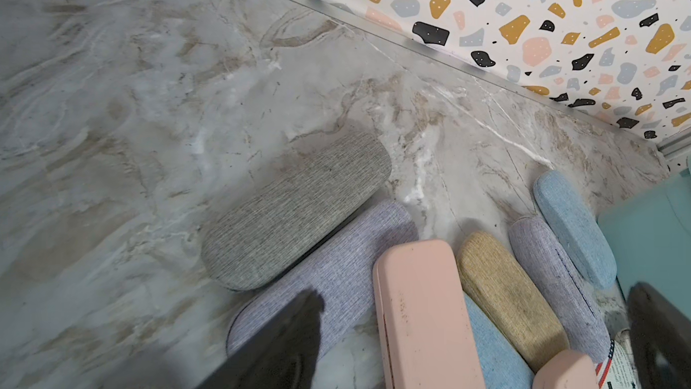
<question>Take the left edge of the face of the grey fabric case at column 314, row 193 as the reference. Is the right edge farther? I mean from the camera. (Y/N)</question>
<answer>Y</answer>
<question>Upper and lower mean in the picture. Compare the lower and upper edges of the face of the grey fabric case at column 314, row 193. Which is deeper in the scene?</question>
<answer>The upper edge</answer>
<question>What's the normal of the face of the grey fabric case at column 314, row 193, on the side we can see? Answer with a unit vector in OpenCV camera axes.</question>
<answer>(0.29, -0.28, -0.91)</answer>
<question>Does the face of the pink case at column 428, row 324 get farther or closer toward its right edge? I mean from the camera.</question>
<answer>Farther</answer>
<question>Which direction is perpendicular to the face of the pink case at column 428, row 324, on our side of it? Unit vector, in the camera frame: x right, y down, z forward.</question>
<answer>(0.35, -0.34, -0.87)</answer>
